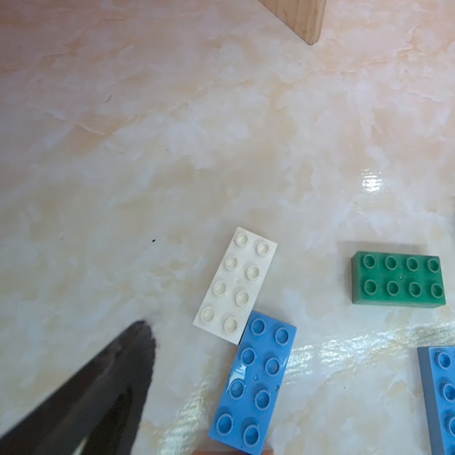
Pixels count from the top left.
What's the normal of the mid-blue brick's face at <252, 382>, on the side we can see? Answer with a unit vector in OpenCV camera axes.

(-0.14, -0.31, -0.94)

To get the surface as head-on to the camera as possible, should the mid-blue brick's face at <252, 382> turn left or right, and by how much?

Turn it 4° right.

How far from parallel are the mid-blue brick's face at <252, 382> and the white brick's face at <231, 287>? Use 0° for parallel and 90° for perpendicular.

0°.

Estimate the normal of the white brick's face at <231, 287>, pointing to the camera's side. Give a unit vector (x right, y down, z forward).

(-0.14, -0.31, -0.94)

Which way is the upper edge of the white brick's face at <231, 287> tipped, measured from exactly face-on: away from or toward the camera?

Away.

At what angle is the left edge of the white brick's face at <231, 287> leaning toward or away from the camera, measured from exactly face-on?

8° away.

